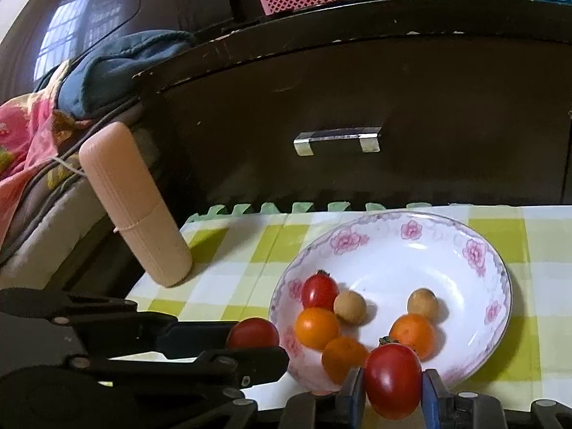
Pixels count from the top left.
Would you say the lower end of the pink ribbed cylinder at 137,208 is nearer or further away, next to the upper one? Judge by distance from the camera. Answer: further away
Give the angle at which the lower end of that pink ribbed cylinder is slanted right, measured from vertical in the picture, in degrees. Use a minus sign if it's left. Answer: 28
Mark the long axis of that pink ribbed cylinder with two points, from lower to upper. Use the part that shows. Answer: 182,283 and 99,130
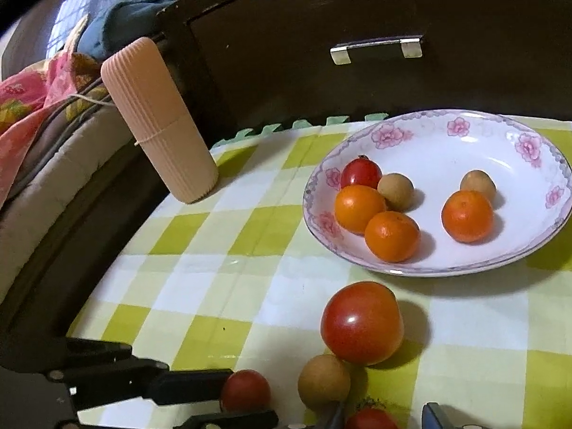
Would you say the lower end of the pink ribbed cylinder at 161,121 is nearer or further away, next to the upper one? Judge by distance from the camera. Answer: further away
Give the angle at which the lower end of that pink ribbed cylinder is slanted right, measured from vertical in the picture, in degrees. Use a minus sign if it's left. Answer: 30
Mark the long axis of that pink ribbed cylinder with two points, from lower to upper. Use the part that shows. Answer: 205,195 and 122,48
